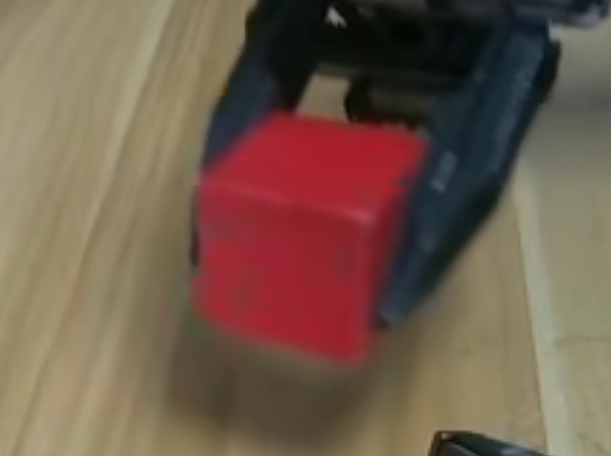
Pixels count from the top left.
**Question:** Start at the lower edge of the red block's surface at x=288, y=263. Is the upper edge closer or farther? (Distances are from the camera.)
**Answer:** closer

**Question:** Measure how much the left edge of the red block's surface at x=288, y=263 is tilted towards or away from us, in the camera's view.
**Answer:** away by 31 degrees

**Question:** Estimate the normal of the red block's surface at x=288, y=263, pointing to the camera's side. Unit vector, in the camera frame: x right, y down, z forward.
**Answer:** [-0.47, 0.33, -0.82]

